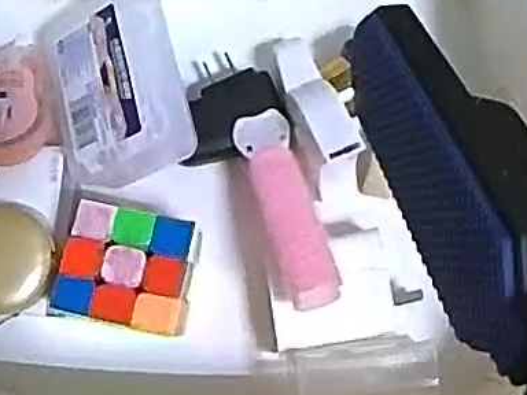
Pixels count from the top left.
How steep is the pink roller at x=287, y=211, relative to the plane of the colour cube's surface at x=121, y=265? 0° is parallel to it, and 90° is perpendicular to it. 22 deg
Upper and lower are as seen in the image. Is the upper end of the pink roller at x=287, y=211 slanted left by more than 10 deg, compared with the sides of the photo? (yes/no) Yes
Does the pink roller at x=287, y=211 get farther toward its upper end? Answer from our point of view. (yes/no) Yes
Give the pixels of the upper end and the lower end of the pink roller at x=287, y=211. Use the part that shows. x=255, y=113 and x=319, y=308
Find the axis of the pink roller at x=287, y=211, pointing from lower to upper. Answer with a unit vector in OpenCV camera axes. x=-0.26, y=-0.80, z=0.54
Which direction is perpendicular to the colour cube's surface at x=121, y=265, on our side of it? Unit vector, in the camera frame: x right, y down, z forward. x=-0.01, y=-0.19, z=-0.98
